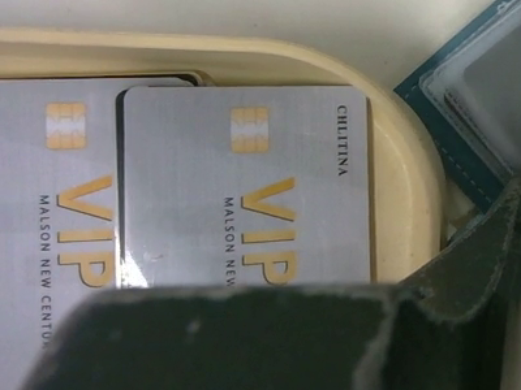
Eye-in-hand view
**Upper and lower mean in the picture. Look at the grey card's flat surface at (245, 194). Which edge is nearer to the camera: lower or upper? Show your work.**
Normal (right, down, forward): [-0.29, 0.15, -0.94]
Result: Upper

